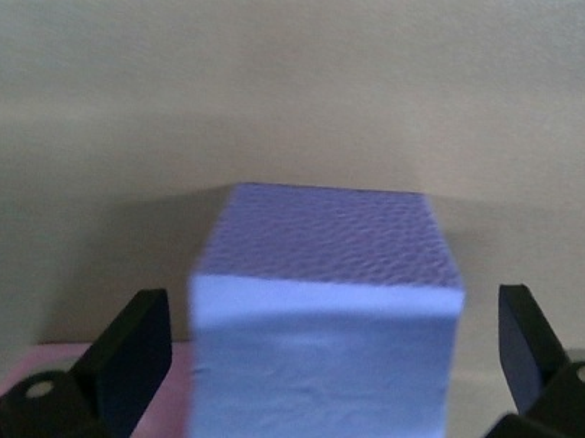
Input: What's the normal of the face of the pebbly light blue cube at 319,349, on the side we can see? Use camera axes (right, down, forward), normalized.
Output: x=-0.11, y=0.38, z=-0.92
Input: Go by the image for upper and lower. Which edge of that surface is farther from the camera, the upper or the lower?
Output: Lower
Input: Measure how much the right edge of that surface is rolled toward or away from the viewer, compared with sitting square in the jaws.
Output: 1° away
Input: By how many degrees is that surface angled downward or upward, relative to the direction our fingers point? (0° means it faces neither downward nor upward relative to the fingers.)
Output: 3° down
